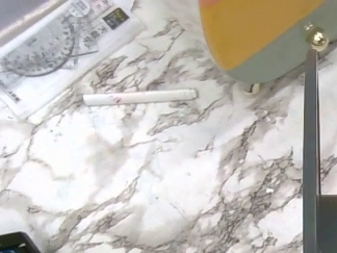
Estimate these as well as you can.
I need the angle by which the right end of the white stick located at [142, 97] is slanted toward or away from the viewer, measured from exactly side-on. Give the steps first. Ends: right [197, 94]; left [83, 101]
Axis, left to right (right, down, forward): [0.97, -0.12, -0.19]
Result: toward by 14 degrees
